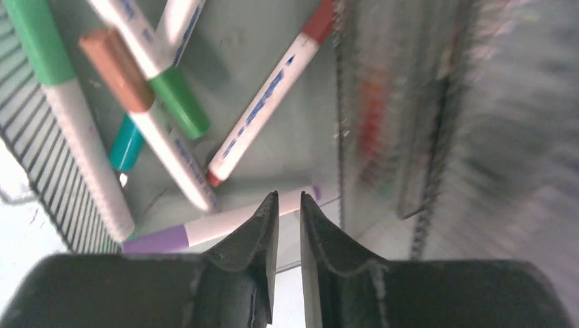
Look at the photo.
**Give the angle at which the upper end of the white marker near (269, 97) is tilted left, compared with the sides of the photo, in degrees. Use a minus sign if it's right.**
-35

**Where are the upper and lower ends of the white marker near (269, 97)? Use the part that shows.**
(334, 3) and (209, 183)

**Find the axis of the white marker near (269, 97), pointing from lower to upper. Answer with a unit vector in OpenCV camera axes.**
x=0.59, y=-0.79, z=-0.19

